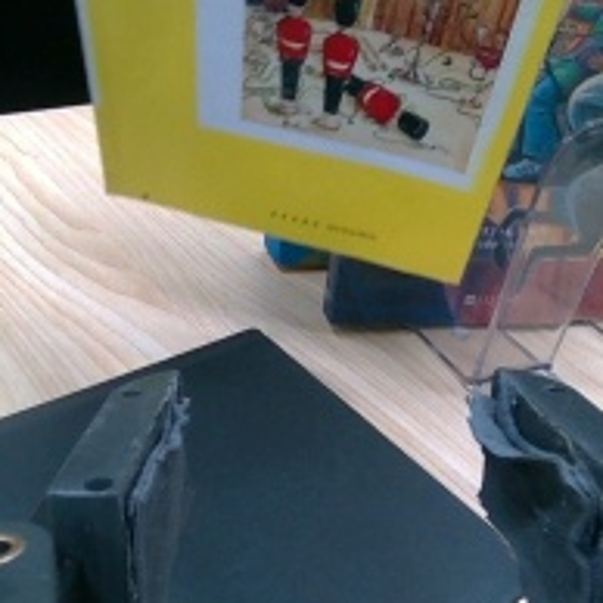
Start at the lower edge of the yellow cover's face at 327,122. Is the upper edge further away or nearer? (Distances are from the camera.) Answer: Nearer.
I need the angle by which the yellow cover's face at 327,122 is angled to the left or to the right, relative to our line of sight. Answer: Left by 8 degrees.
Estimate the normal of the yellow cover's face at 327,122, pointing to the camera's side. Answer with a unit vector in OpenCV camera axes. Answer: x=-0.16, y=0.54, z=-0.83
